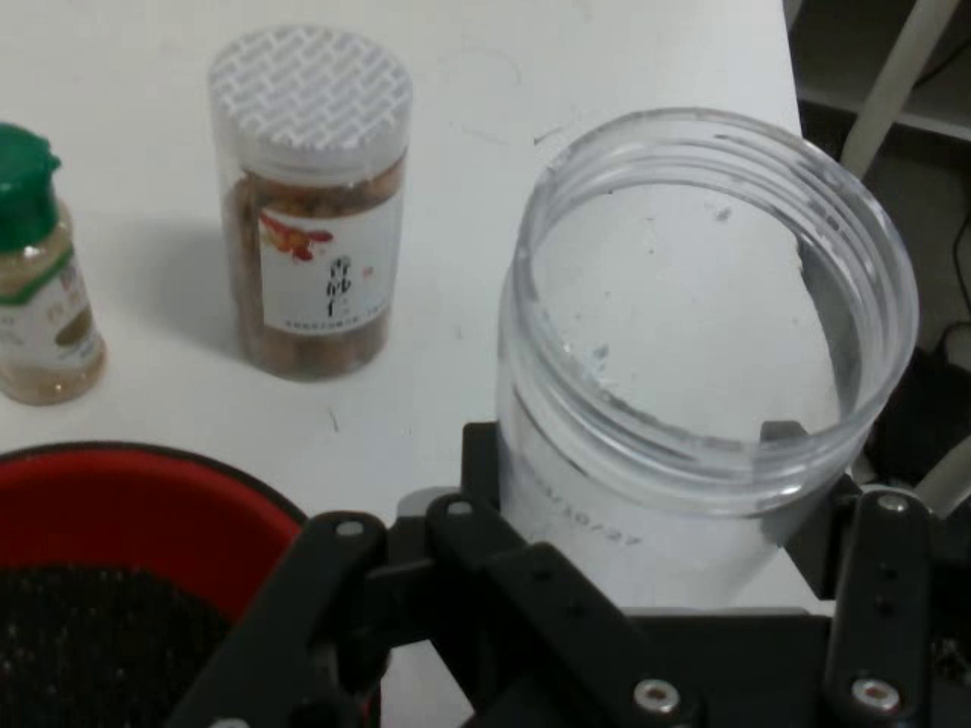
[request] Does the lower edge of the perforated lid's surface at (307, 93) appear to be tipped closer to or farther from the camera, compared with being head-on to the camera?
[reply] Closer
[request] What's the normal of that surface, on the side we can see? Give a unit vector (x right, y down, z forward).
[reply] [0.14, -0.61, -0.78]
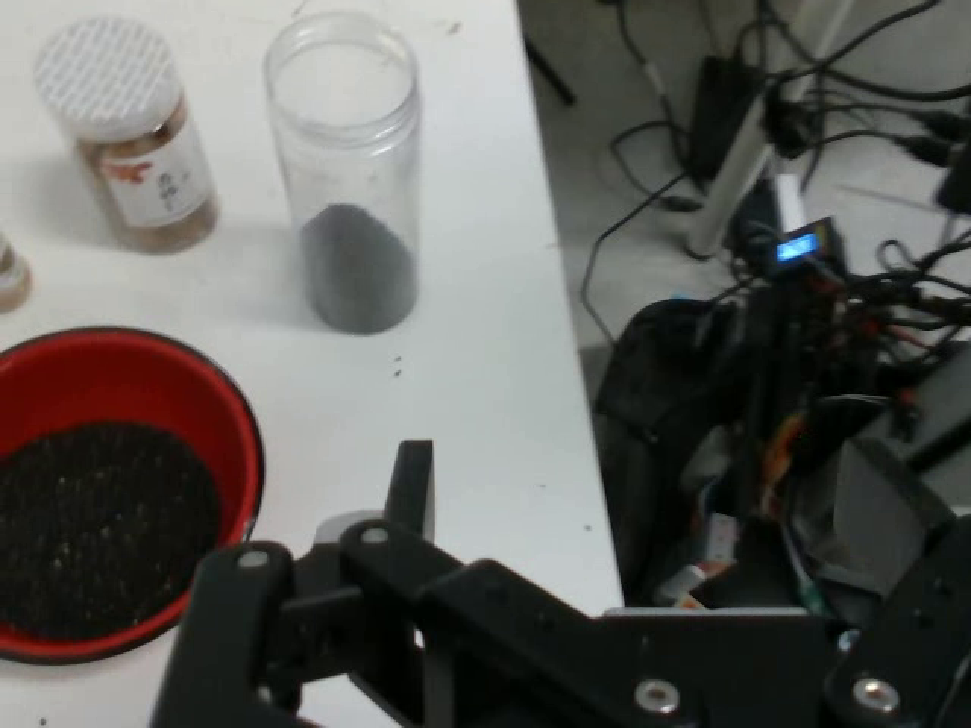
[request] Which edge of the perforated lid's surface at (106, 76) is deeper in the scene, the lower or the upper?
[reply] Upper
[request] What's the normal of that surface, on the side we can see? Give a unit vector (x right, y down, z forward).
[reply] [0.08, -0.41, -0.91]
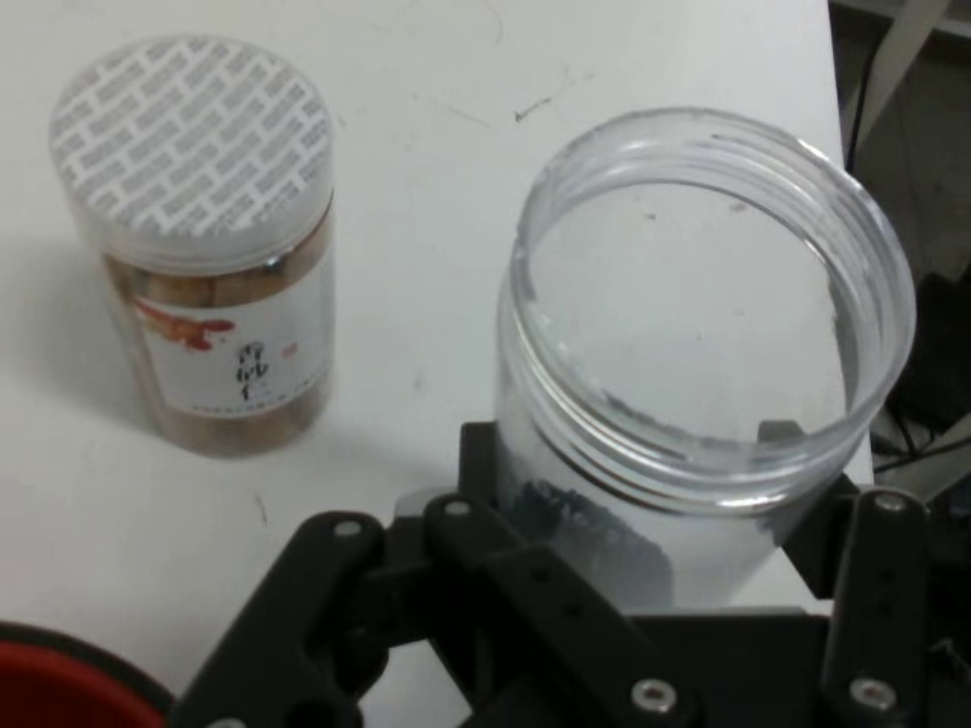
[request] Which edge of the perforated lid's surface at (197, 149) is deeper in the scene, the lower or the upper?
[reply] Upper
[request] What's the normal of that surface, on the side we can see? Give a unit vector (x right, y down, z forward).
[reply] [0.13, -0.49, -0.86]
